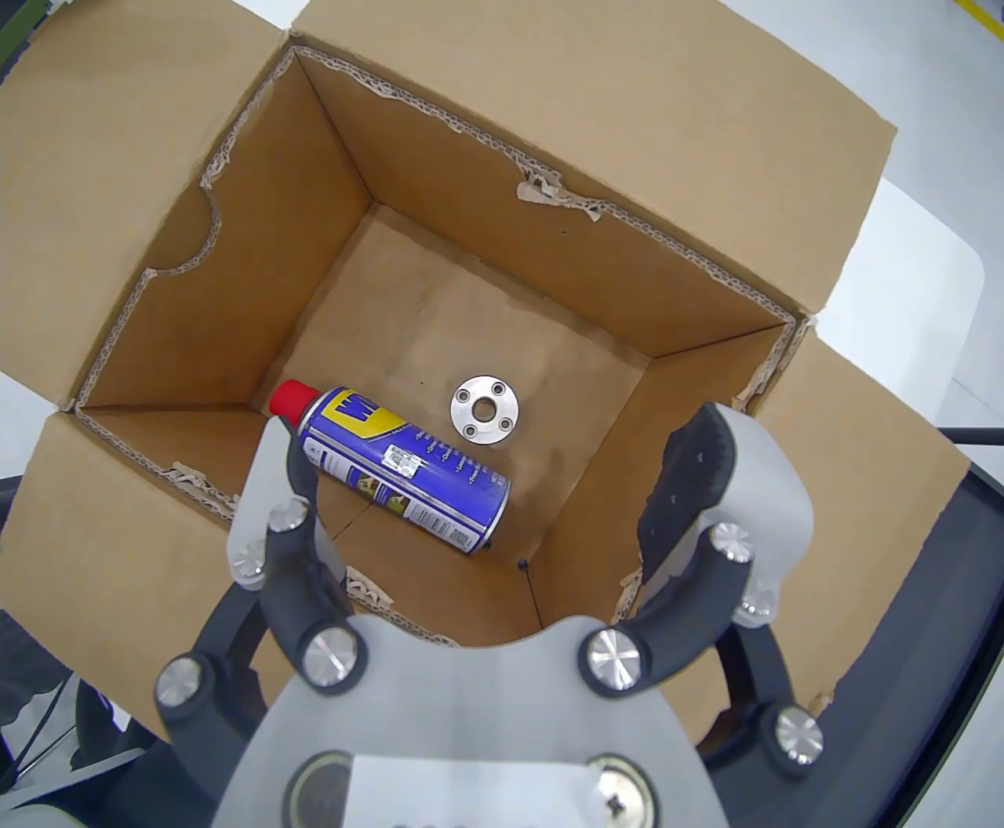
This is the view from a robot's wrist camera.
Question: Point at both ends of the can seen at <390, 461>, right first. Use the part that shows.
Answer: <497, 524> and <274, 392>

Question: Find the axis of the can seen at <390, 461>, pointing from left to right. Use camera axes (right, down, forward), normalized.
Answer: x=0.86, y=0.51, z=0.05

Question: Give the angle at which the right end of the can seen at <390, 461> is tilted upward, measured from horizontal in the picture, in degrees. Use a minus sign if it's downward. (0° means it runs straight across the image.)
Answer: -31

